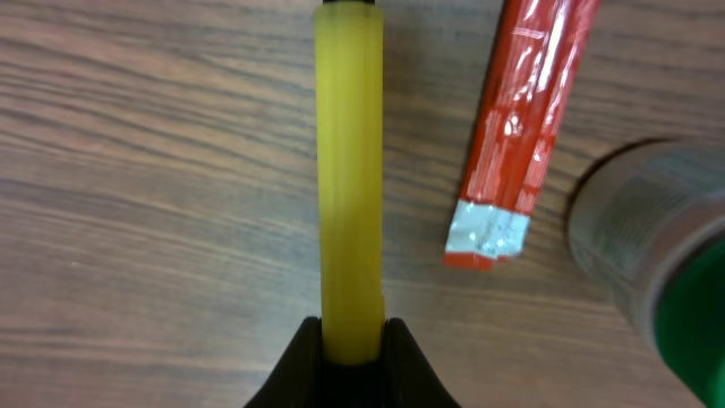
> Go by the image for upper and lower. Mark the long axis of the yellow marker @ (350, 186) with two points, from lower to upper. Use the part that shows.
(353, 364) and (347, 1)
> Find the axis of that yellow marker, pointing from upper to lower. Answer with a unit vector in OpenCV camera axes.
x=0.01, y=0.98, z=0.20
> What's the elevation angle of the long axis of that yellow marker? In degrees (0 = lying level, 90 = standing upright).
13 deg.
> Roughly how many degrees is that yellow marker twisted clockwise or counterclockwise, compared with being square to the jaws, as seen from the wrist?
1 deg counterclockwise.
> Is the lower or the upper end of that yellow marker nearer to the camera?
Upper.
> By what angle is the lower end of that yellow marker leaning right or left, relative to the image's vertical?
1 deg right.
